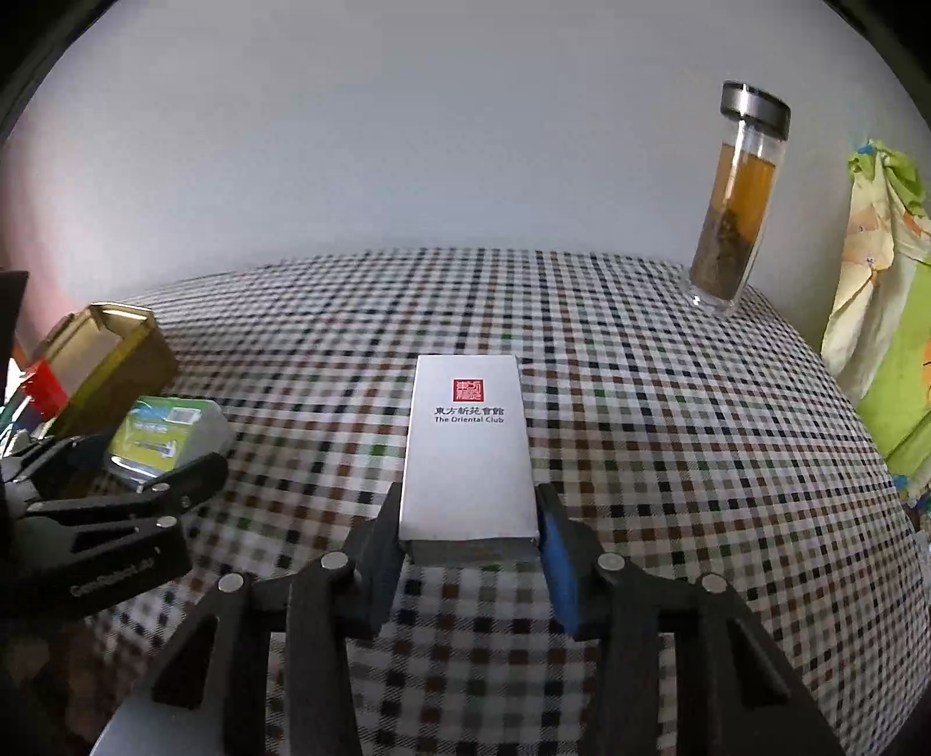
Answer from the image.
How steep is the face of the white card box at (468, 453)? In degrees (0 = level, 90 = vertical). 5°
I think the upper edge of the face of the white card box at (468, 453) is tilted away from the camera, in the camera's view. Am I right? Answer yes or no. yes
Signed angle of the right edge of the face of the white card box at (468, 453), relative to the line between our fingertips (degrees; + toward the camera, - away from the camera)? -2
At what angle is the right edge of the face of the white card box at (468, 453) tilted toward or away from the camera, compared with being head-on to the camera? 2° away
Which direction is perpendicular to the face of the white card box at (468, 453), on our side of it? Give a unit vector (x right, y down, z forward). (0.03, -0.68, -0.73)
